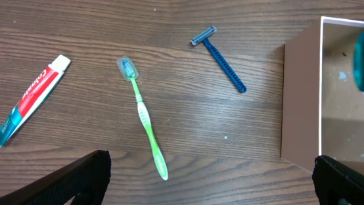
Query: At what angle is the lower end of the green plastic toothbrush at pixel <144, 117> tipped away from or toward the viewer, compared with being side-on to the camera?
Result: 3° toward the viewer
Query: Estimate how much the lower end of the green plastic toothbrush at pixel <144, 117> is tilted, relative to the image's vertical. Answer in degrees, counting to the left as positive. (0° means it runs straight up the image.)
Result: -18
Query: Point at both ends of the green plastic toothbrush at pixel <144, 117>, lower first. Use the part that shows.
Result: <165, 180> and <124, 56>
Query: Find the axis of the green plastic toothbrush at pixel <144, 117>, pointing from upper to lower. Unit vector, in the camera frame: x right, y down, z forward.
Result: [0.33, 0.94, -0.07]
